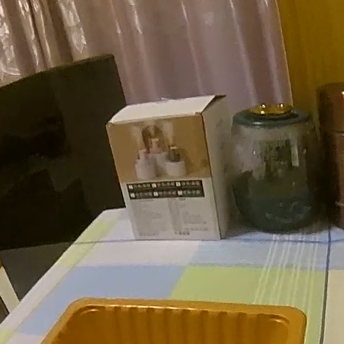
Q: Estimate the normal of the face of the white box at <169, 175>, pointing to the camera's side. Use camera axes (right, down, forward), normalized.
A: x=-0.34, y=0.34, z=-0.88
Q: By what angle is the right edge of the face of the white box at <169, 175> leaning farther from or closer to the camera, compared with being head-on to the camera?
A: 21° closer
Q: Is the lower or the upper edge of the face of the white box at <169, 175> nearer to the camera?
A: Upper
